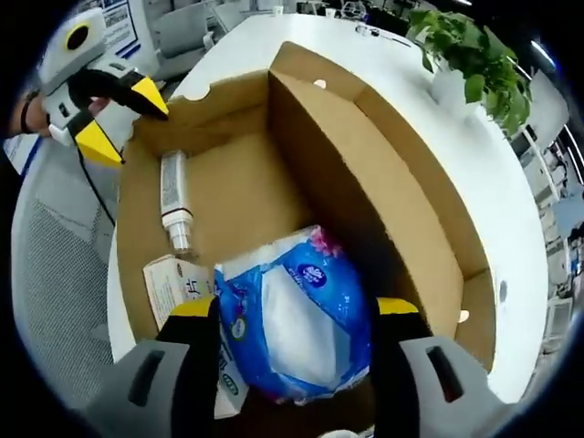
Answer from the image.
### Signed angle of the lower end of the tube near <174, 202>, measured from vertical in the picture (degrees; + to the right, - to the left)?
5

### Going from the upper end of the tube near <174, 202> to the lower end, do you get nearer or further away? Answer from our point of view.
Nearer

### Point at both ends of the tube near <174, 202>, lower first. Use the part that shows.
<182, 252> and <173, 151>

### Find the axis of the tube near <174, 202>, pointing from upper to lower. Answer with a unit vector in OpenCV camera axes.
x=0.31, y=0.92, z=-0.23

